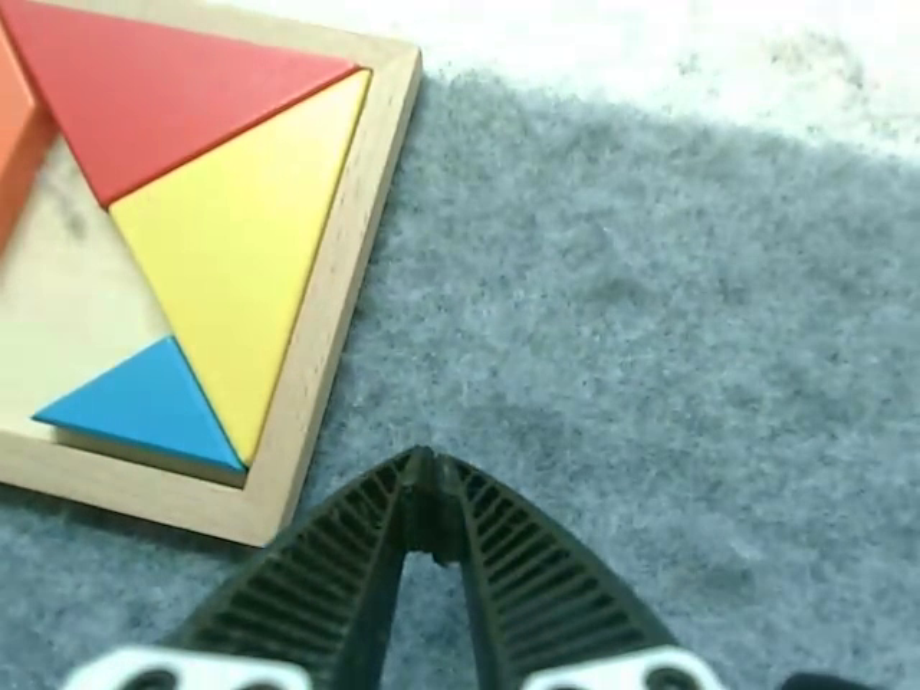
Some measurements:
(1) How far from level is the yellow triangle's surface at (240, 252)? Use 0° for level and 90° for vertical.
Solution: 1°
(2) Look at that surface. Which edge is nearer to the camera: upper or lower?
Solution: lower
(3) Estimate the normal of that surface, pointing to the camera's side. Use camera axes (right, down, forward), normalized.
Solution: (-0.01, -0.21, -0.98)
